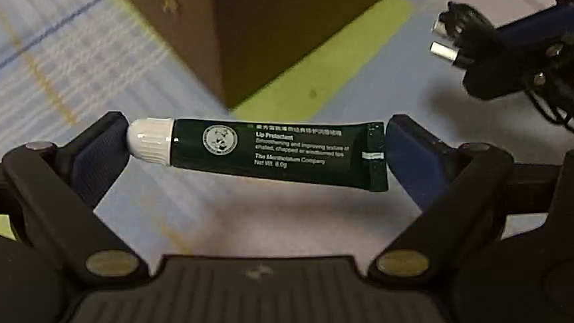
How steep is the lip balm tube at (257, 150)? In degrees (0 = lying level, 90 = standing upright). 3°
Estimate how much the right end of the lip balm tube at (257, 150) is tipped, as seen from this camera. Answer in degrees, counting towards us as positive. -2
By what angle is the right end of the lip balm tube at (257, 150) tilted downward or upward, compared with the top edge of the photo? Down by 5°
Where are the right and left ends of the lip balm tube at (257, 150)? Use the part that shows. (389, 157) and (126, 136)
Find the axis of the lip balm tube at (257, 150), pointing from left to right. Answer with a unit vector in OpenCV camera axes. (0.99, 0.07, 0.09)
